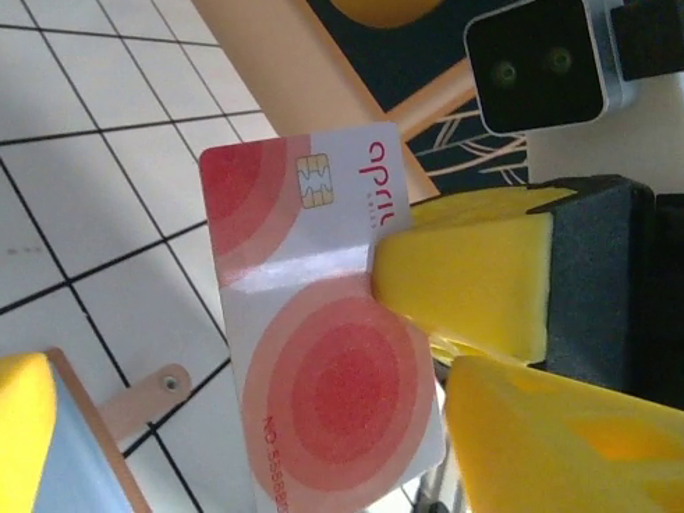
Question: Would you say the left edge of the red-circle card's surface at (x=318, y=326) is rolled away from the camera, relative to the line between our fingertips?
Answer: No.

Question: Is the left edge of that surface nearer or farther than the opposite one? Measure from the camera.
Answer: Nearer.

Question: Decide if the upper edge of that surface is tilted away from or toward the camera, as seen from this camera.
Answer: Toward the camera.

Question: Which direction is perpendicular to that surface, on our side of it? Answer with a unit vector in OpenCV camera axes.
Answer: (0.57, 0.08, -0.81)

